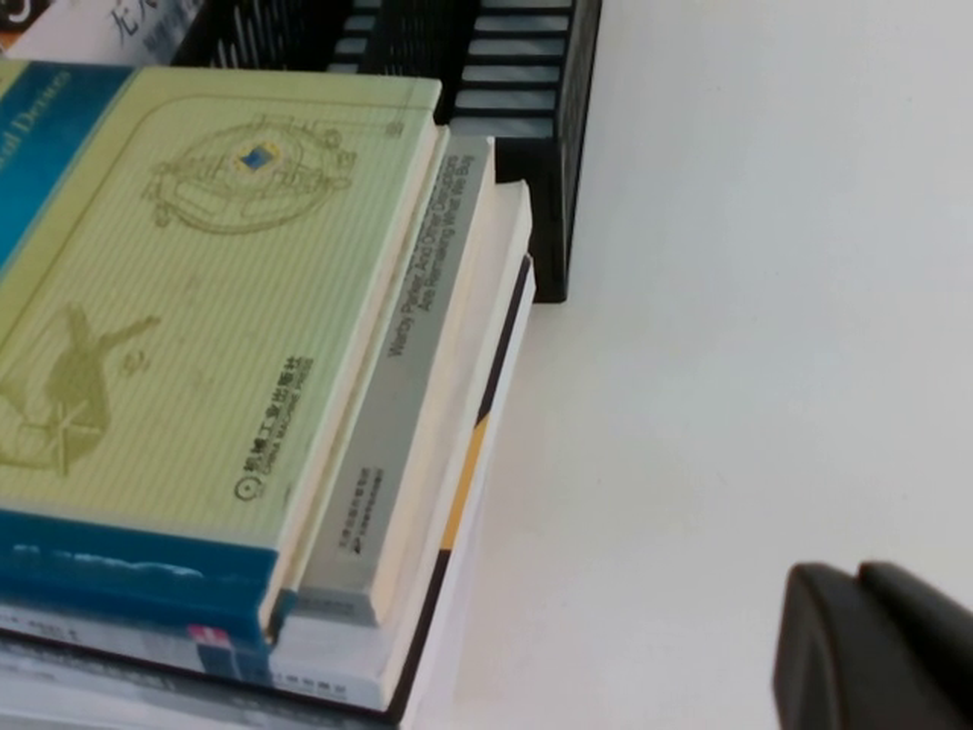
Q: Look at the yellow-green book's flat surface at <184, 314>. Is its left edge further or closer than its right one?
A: Further
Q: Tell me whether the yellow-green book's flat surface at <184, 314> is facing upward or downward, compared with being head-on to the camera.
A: Up
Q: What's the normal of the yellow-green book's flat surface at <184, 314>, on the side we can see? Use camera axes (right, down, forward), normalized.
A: (-0.08, -0.60, -0.80)
